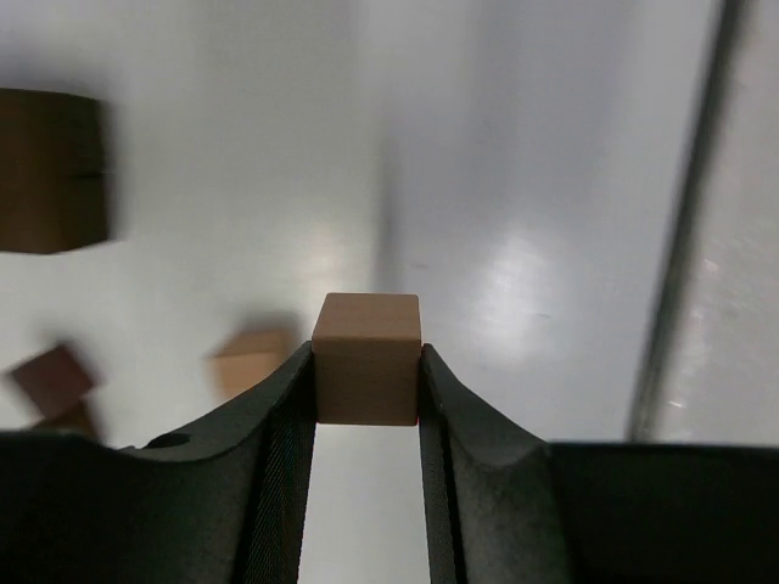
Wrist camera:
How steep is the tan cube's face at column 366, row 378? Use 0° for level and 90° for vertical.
7°
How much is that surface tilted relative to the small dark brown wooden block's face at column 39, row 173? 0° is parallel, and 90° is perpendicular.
5°
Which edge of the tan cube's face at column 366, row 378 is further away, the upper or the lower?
The lower edge
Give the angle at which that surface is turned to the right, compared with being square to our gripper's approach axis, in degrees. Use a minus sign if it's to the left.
1
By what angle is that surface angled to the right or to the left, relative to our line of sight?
3° to the left
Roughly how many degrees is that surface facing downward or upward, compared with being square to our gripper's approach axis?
30° upward
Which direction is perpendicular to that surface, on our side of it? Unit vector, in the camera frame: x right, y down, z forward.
[0.00, 0.34, -0.94]
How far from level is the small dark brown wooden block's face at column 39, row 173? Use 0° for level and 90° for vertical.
2°
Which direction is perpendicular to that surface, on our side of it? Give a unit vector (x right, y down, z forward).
[-0.02, 0.26, -0.97]
